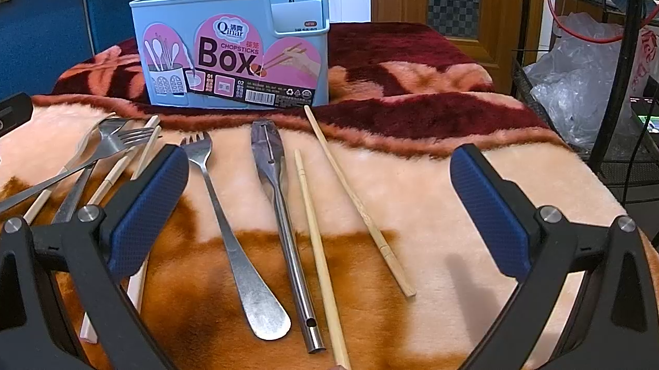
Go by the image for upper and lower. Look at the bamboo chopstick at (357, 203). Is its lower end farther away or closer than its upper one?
Closer.

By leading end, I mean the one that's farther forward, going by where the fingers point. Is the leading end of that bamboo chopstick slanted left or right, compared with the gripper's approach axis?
Left.

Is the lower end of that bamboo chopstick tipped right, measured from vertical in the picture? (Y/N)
Y

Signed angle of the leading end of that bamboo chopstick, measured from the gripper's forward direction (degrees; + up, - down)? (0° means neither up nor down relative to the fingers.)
2

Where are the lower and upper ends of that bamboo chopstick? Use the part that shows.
(413, 296) and (303, 106)

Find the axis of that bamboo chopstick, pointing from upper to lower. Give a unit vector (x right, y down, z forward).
[0.30, 0.62, -0.73]

